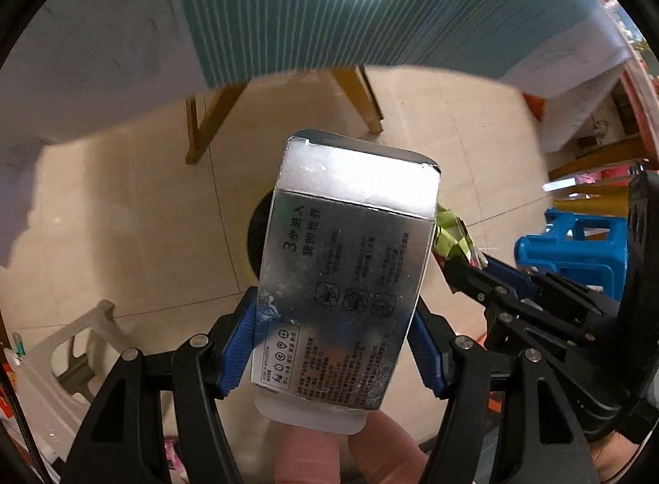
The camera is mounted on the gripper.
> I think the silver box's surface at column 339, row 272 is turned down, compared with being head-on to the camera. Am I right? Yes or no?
Yes.
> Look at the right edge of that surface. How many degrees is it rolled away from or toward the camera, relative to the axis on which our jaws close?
5 deg toward.
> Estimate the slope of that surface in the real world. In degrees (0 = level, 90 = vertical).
16 deg.
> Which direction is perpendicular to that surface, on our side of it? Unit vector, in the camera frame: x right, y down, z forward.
x=-0.08, y=0.11, z=-0.99
